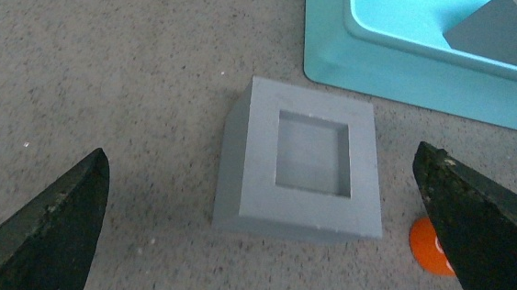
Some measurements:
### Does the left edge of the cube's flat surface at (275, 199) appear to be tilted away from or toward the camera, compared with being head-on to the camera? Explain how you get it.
Normal (right, down, forward): [0.33, -0.30, -0.90]
Result: Toward

